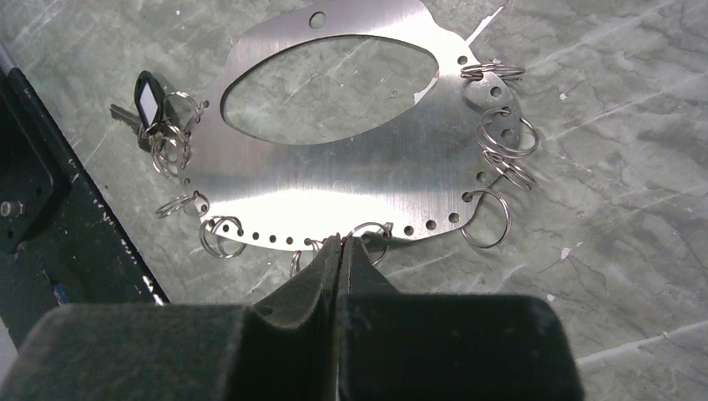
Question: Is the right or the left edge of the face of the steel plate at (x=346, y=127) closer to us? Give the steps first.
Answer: Normal (right, down, forward): x=-0.37, y=-0.08, z=-0.93
Result: right

